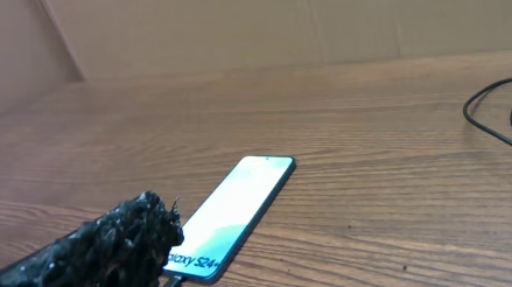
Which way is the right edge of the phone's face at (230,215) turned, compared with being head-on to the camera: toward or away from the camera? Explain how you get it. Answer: Normal (right, down, forward): x=-0.34, y=-0.81, z=-0.48
Result: Toward
